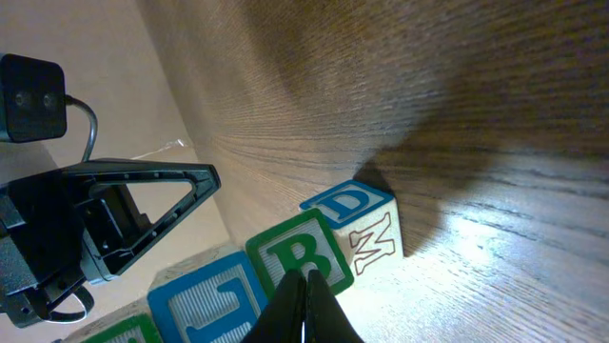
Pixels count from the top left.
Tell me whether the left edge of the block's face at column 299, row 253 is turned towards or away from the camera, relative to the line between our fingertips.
Towards the camera.
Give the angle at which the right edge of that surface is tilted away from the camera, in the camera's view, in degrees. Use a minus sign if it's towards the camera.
16
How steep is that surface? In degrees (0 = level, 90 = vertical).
89 degrees.
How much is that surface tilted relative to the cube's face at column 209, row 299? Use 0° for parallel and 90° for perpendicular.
4 degrees.
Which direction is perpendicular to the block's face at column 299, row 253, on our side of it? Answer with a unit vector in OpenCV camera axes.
(0.29, -0.30, -0.91)
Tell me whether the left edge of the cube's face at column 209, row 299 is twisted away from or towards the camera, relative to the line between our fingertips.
Towards the camera.
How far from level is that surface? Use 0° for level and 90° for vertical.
87 degrees.
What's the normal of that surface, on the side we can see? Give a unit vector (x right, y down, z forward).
(0.22, -0.29, -0.93)
